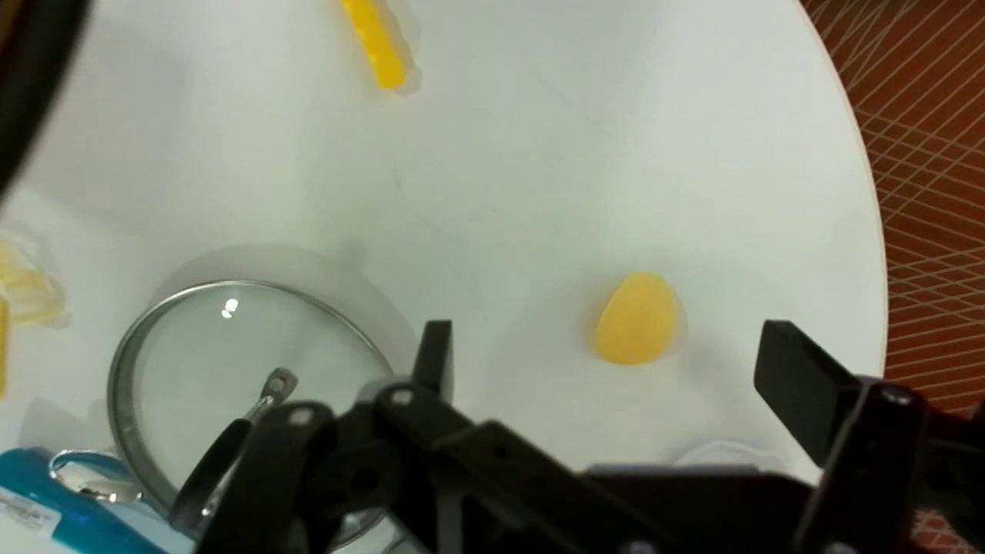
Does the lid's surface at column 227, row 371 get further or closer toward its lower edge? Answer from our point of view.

further

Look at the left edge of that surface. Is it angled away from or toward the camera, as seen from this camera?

away

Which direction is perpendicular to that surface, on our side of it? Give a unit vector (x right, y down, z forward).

[-0.10, 0.26, -0.96]

